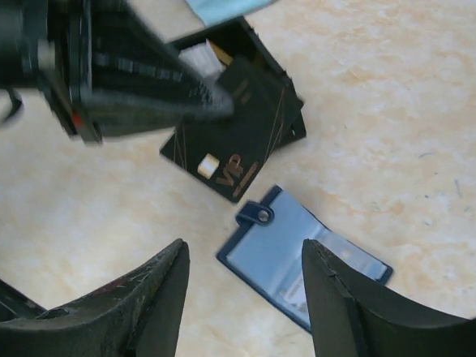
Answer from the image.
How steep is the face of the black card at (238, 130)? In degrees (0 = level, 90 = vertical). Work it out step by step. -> Normal (right, down, forward): [0.15, -0.29, -0.94]
Up: [-0.12, -0.51, -0.85]
Result: 21°
